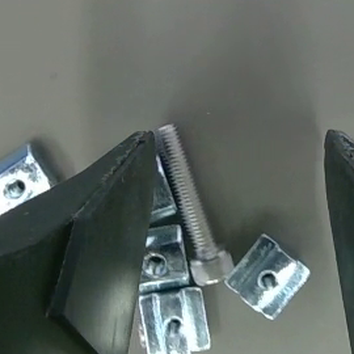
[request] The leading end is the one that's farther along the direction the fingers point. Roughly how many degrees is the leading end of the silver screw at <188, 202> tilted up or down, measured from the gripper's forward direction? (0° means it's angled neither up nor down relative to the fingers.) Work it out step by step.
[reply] Ends: upper <162, 126>; lower <217, 282>
Axis, lower to upper (right, down, forward): [-0.34, -0.92, -0.18]
Fingers: [0.07, -0.87, 0.48]
Result: up by 43 degrees
